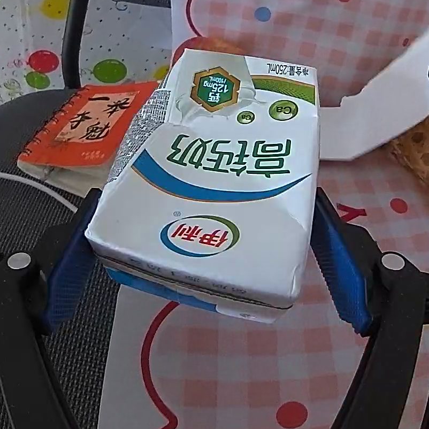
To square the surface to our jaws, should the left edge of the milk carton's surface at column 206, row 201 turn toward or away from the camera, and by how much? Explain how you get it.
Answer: Normal (right, down, forward): [0.00, -0.57, -0.82]
Line between the fingertips: [1.00, 0.00, 0.04]
Result: turn it toward the camera by 2 degrees
